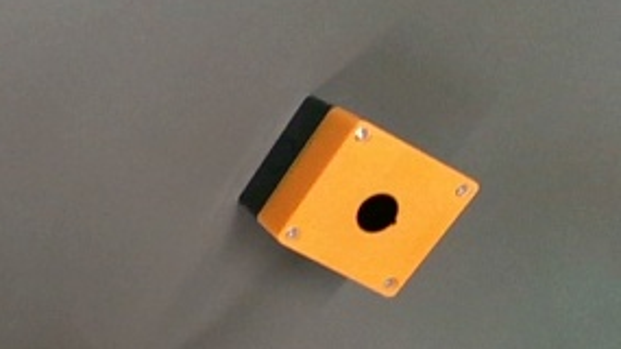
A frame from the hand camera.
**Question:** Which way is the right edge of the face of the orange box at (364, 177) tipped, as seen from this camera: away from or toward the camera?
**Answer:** away from the camera

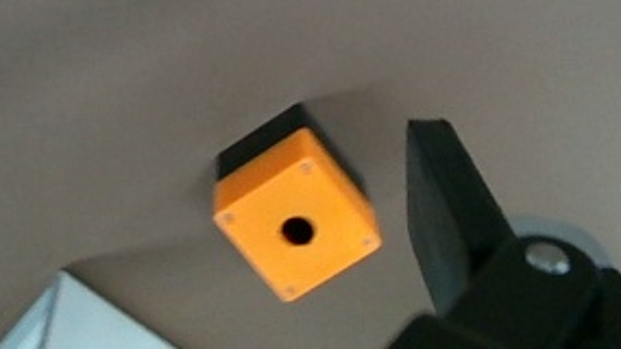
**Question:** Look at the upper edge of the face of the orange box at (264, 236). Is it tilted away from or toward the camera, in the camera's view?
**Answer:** toward the camera

